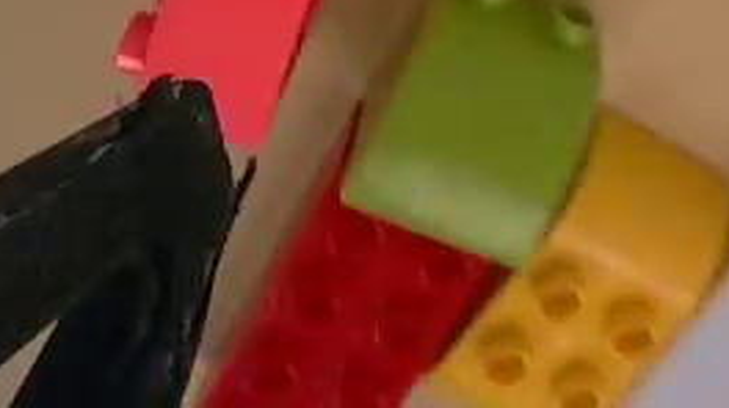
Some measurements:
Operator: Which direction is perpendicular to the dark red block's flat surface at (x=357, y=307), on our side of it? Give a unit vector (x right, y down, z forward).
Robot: (-0.21, 0.55, -0.81)
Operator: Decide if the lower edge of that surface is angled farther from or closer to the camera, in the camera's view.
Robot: Farther
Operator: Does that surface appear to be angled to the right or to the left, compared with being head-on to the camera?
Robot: Left
